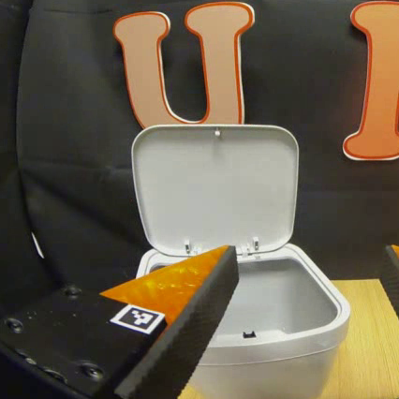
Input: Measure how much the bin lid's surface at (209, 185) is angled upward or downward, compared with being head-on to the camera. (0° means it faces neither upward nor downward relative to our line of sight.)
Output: 26 degrees down.
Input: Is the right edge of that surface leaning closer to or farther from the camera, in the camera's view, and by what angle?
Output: 5 degrees farther.
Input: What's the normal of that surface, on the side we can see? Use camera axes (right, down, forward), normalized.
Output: (0.05, 0.48, -0.88)
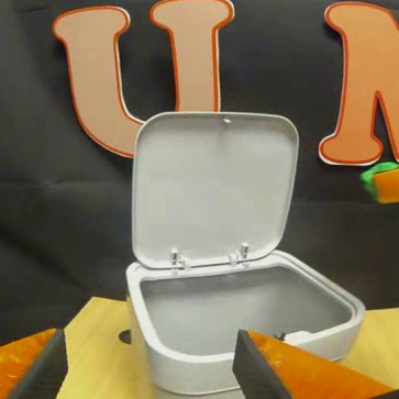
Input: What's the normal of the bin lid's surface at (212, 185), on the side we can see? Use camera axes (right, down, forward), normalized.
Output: (0.33, 0.36, -0.87)
